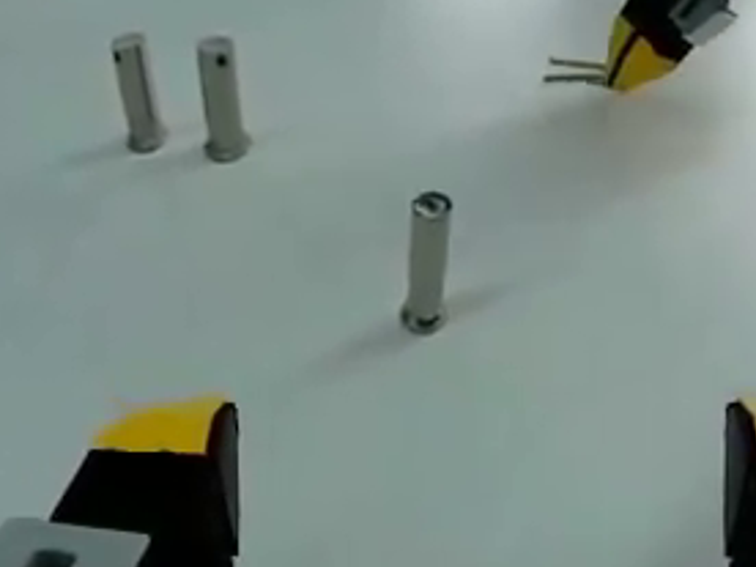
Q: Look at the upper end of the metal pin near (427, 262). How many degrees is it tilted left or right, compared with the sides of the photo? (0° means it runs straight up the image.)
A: 4° right
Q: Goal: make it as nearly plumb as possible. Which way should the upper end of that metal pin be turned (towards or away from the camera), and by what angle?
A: 0°
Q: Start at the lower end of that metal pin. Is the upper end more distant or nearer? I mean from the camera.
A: Nearer
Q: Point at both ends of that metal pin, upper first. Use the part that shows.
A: (432, 192) and (423, 333)
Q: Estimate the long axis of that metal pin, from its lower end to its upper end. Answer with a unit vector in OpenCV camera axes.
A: [-0.01, -0.64, -0.77]
